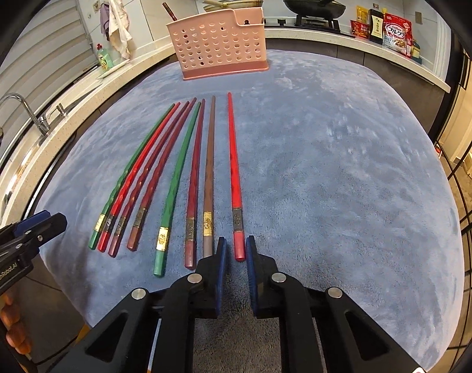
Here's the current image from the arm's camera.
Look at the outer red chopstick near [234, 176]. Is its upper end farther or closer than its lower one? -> farther
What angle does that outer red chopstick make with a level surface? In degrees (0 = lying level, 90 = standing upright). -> 0 deg
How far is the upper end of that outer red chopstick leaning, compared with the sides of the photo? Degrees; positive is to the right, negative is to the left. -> -4
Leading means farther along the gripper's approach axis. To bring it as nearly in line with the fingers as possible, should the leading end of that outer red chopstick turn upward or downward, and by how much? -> turn it 43 deg down
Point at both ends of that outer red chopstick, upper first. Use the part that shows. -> [229, 92] and [240, 261]
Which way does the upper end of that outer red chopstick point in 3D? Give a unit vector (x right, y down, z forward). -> [-0.05, -0.81, 0.59]
